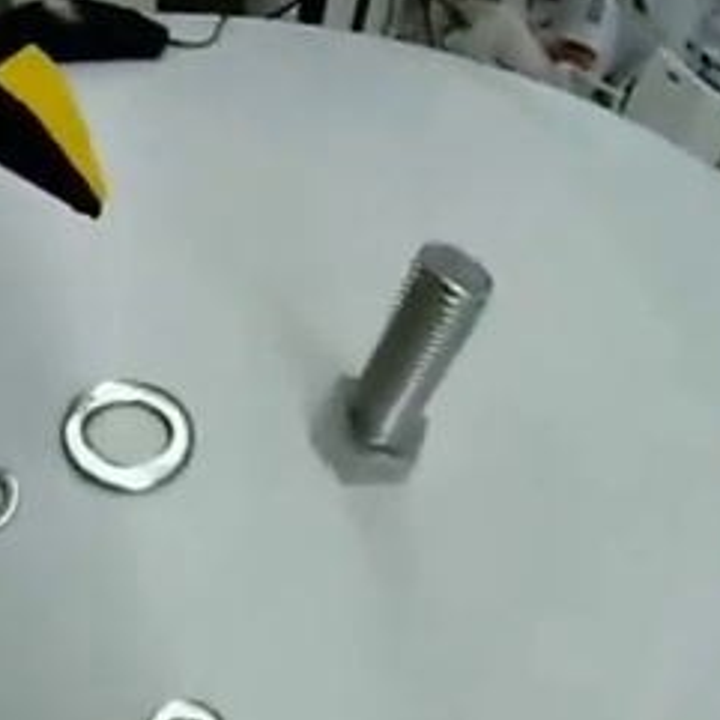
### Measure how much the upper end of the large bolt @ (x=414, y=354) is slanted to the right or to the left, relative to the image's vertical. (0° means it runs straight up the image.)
25 degrees right.

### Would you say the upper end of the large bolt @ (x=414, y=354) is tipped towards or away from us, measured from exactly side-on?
Towards.

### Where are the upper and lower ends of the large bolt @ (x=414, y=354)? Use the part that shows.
(x=459, y=251) and (x=363, y=455)

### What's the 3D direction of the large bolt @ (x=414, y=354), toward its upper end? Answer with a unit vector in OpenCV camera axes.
[0.30, -0.70, -0.65]

